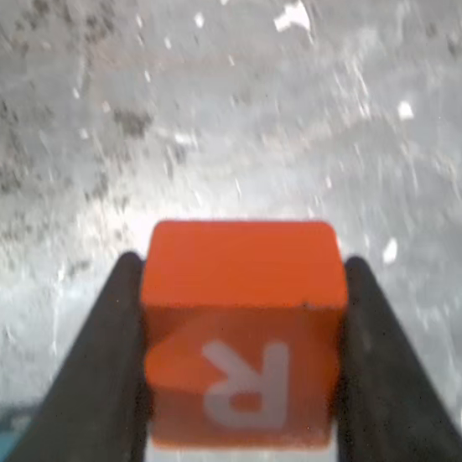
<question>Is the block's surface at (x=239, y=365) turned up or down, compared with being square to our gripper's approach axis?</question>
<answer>up</answer>
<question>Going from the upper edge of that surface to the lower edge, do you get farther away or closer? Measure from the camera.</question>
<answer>farther away</answer>
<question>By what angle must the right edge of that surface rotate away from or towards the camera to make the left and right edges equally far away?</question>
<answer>turn it 2° away from the camera</answer>
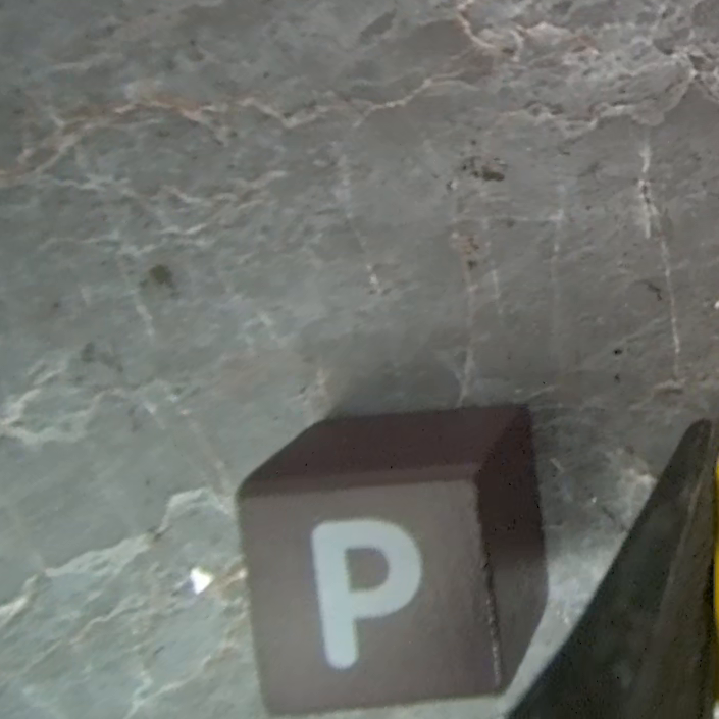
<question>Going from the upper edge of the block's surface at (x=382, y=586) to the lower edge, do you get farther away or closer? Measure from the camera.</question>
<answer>farther away</answer>
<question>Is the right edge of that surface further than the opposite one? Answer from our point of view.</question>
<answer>no</answer>
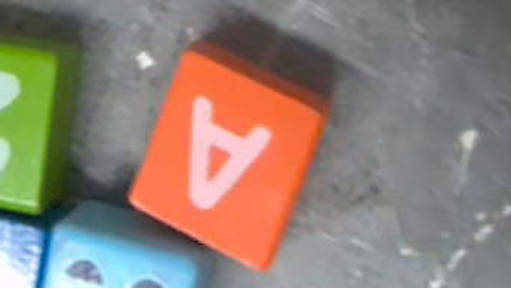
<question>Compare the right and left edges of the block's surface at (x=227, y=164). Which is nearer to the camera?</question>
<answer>right</answer>
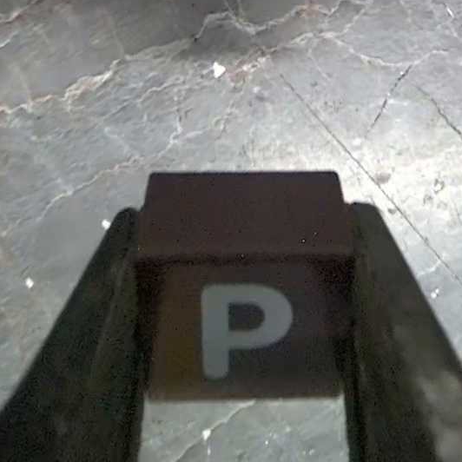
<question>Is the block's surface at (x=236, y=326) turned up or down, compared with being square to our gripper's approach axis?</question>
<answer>up</answer>
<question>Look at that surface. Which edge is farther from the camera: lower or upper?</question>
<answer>lower</answer>
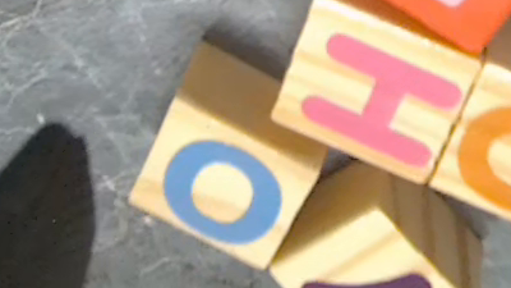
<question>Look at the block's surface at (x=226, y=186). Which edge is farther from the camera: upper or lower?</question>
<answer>lower</answer>
